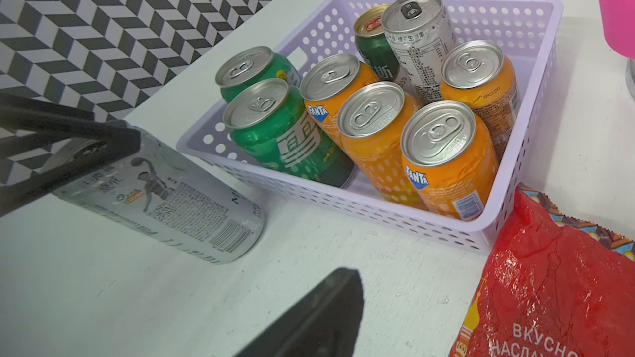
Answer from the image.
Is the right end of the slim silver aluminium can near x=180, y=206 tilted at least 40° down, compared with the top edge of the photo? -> No
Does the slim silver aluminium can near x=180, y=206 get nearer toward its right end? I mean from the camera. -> No
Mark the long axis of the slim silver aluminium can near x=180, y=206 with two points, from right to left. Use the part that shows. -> x=250, y=248 and x=97, y=156
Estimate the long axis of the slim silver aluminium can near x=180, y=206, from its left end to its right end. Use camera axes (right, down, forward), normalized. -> x=0.44, y=0.50, z=0.74
